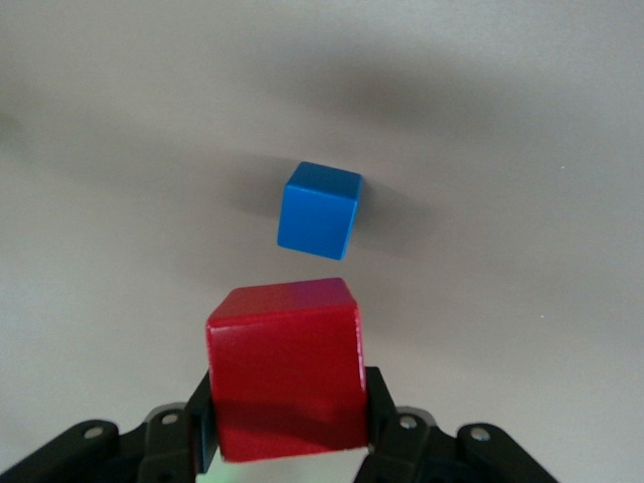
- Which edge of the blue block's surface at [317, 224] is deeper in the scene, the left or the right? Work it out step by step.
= Normal (right, down, forward): [-0.16, 0.48, -0.86]
Result: the left edge
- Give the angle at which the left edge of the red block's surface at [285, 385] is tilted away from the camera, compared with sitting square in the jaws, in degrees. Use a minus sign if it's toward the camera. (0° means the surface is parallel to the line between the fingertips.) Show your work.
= Normal (right, down, forward): [0.01, 0.04, -1.00]
Line between the fingertips: [1.00, -0.01, 0.00]
Result: -1
